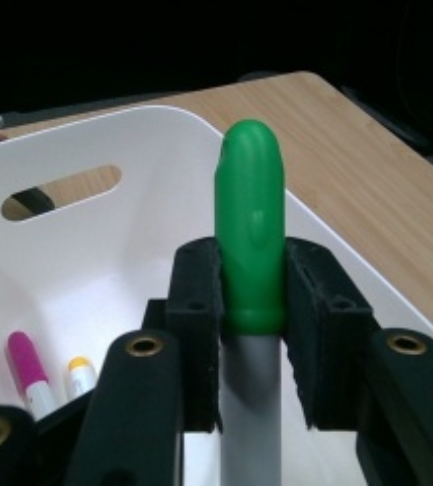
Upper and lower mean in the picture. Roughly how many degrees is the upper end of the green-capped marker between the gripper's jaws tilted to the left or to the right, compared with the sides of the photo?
0°
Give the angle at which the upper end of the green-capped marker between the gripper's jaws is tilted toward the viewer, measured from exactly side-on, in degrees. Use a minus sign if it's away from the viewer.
-6
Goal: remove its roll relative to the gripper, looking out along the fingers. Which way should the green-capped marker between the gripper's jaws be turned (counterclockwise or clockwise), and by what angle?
0°
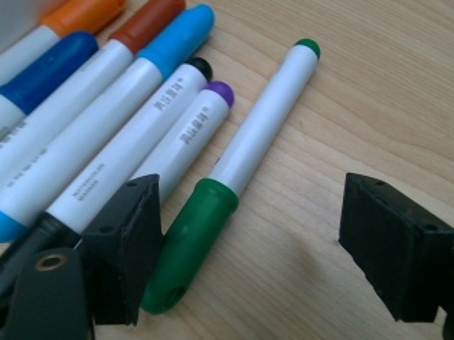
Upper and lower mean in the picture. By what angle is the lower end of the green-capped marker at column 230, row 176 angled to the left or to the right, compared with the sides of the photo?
left by 31°
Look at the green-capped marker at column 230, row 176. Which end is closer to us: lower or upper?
lower
